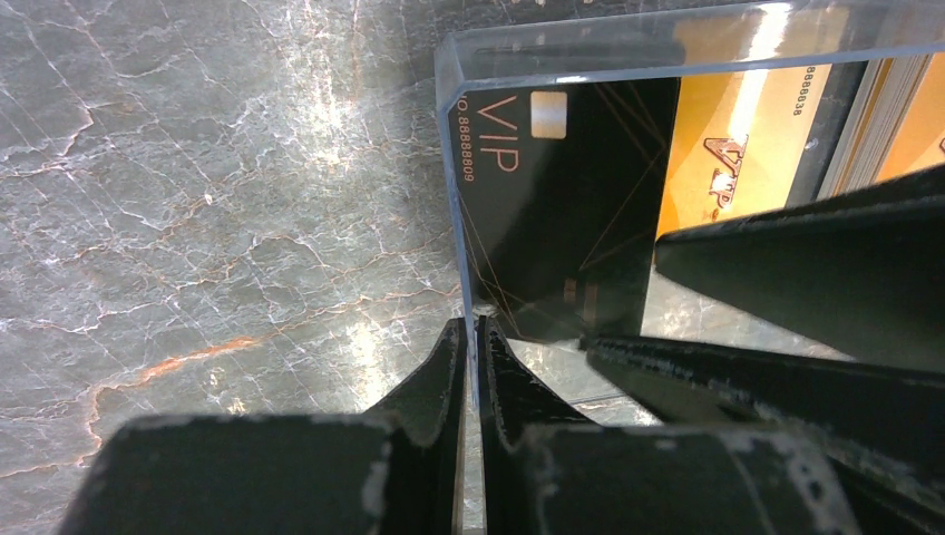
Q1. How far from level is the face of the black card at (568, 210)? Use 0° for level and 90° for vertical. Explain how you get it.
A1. Normal (right, down, forward): [-0.03, 0.57, -0.82]
Up: [0.09, 0.57, -0.82]
Result: 7 degrees.

